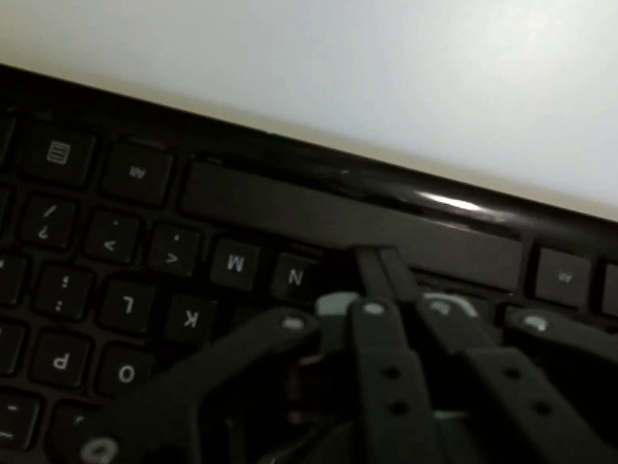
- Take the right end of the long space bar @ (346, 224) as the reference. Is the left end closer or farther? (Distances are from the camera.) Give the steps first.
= Ends: left (185, 185); right (521, 266)
Axis, right to left (right, down, forward): x=-0.96, y=-0.23, z=-0.18
Result: Closer
